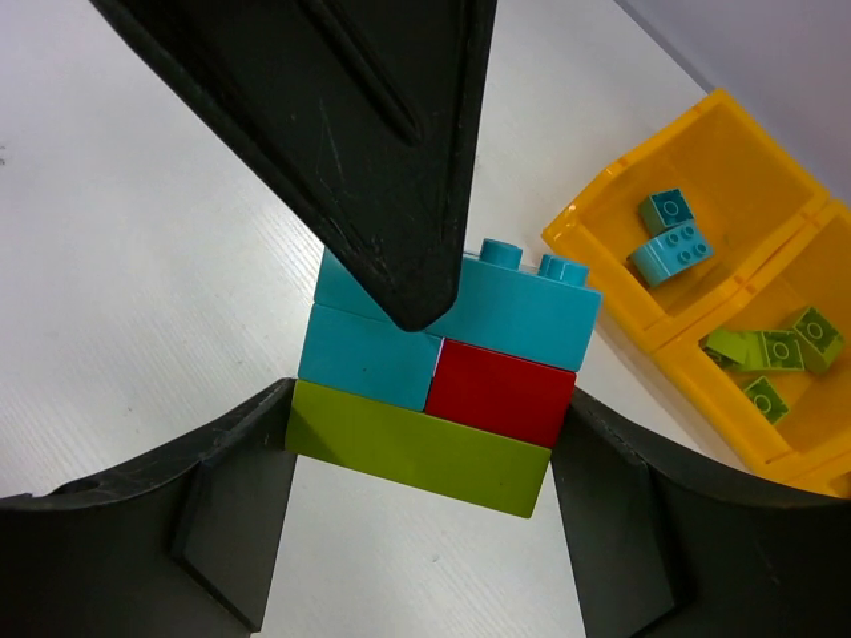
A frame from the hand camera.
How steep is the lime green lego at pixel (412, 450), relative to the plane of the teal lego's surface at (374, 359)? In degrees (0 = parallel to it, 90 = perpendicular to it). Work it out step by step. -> Ends: left (287, 410); right (541, 489)
Axis, right to left (right, down, forward): [-0.96, -0.29, 0.04]
Other normal: [-0.11, 0.15, -0.98]
Result: 1 degree
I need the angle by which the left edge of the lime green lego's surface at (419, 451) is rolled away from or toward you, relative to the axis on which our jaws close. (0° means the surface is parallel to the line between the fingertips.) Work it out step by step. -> Normal (right, down, forward): [-0.09, 0.16, -0.98]
Line between the fingertips: [1.00, -0.01, -0.01]
Result: away from me by 5 degrees
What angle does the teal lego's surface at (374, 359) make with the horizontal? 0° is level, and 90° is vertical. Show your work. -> Normal (right, down, forward): [-0.11, 0.15, -0.98]
Up: [0.16, -0.32, -0.93]
Result: 31 degrees
